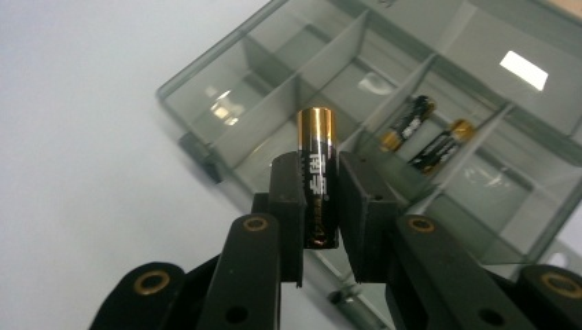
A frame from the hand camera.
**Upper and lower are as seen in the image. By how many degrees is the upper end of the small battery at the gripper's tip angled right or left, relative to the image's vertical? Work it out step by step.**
Ends: upper <314, 107>; lower <323, 248>
Result: 4 deg left.

